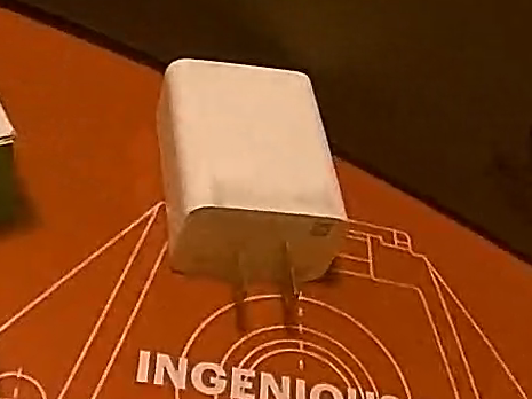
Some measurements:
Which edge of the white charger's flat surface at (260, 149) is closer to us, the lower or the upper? Lower.
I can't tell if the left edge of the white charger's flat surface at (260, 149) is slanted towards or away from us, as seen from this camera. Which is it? Towards.
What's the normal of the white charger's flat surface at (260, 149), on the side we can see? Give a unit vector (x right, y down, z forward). x=0.26, y=-0.62, z=-0.74
